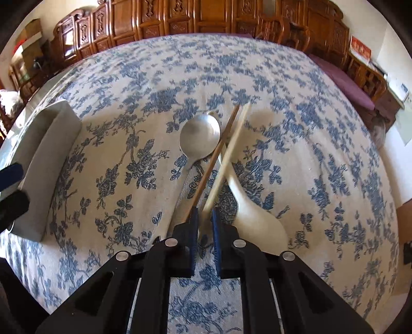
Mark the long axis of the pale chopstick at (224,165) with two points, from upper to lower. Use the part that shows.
(248,101) and (199,228)
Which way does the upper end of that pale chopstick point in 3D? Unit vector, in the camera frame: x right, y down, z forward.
(0.36, -0.79, 0.49)
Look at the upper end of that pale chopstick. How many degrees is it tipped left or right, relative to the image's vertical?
Right by 21°
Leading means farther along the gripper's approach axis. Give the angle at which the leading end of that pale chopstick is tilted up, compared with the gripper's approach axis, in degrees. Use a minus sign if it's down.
46
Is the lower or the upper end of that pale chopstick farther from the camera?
Upper
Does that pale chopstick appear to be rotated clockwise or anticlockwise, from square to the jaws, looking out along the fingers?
Clockwise
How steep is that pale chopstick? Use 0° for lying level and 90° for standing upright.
2°
